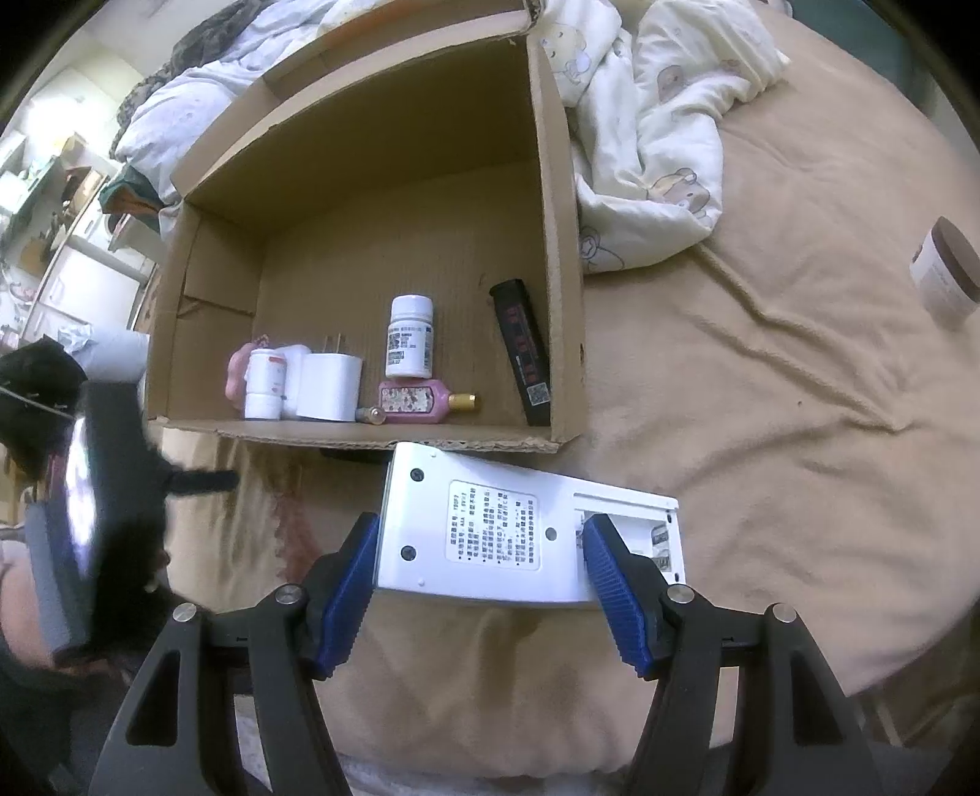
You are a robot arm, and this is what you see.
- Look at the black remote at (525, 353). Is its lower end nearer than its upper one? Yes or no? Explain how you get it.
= Ends: lower (543, 426); upper (506, 280)
Axis, upper to lower (right, down, forward): x=0.21, y=0.96, z=-0.16
Result: yes
